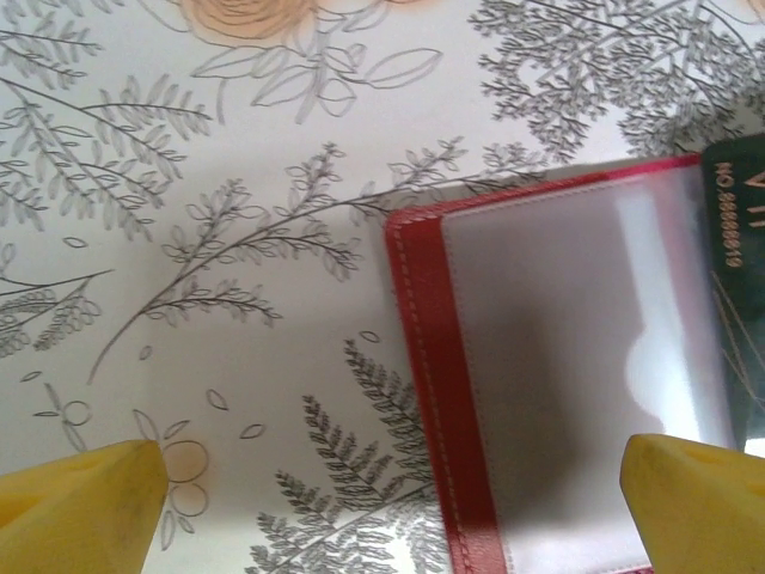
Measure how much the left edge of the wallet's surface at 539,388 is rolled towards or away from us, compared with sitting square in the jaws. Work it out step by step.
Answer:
Normal (right, down, forward): [-0.01, 0.03, -1.00]
Line between the fingertips: [1.00, -0.02, -0.02]
Result: 1 degree towards us.
